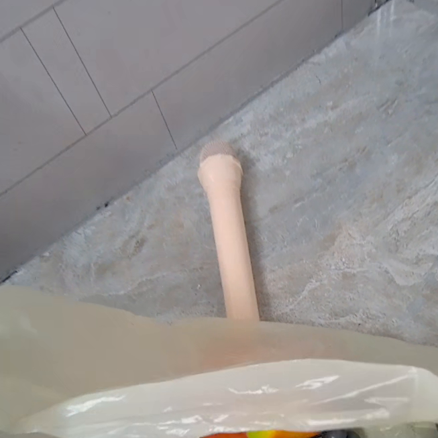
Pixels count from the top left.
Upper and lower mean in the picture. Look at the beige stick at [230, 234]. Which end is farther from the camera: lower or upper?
upper
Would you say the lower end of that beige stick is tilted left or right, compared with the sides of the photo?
right
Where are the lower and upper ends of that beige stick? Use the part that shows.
[244, 322] and [215, 141]
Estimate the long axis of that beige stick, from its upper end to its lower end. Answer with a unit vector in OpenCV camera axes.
x=0.13, y=0.84, z=-0.53
